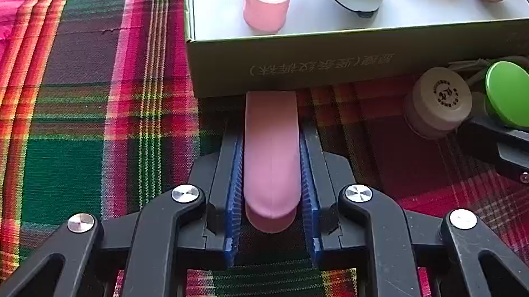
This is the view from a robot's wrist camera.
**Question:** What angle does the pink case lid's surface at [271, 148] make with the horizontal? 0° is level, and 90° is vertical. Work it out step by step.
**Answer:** Normal (right, down, forward): [-0.02, -0.44, -0.90]
Up: [0.08, -0.36, -0.93]
Result: 8°

